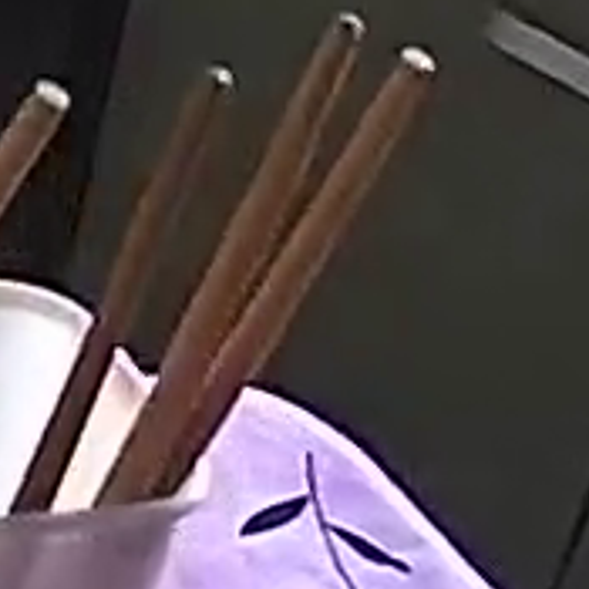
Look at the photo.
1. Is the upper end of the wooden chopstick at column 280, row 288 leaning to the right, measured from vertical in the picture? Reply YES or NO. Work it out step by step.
Ends: upper column 429, row 54; lower column 122, row 519
Result: YES
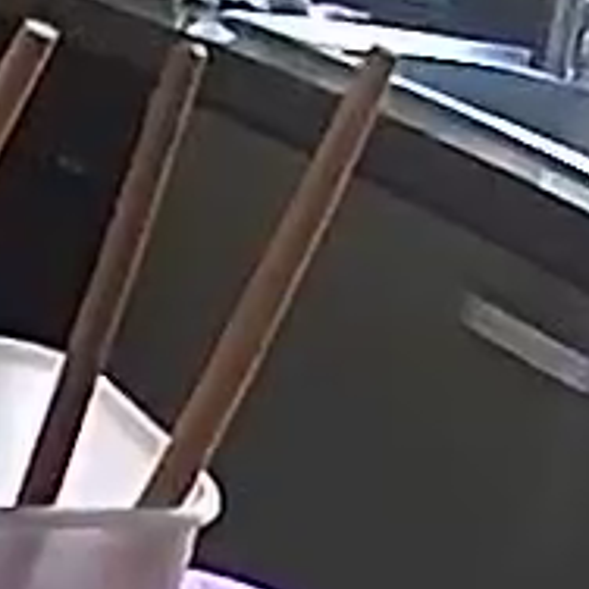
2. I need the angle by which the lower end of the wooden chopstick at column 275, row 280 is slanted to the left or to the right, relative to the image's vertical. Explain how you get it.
Ends: lower column 157, row 511; upper column 385, row 49
Result: 26° left
